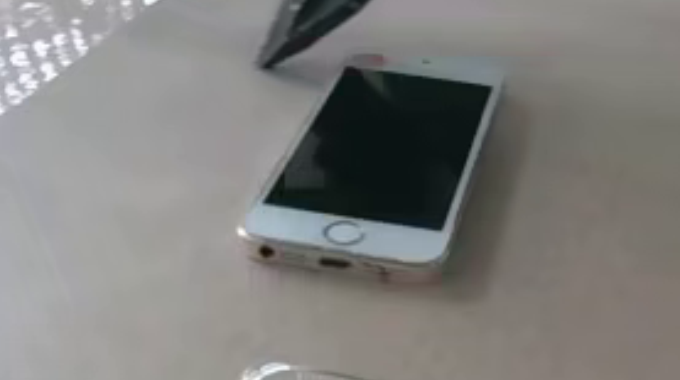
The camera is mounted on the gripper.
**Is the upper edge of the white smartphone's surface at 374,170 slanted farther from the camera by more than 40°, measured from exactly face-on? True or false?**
true

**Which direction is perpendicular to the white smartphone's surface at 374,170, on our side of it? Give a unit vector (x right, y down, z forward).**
(-0.05, -0.84, -0.53)

